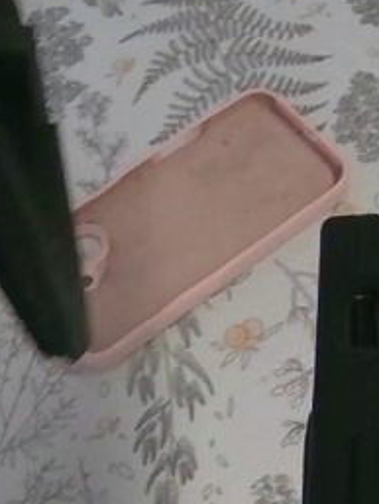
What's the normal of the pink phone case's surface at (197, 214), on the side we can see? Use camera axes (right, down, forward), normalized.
[-0.21, -0.51, -0.84]
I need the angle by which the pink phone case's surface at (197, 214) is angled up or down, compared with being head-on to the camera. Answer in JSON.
{"direction": "up", "degrees": 34}
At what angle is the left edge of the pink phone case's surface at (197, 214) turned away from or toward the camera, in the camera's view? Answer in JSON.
{"direction": "away", "degrees": 13}
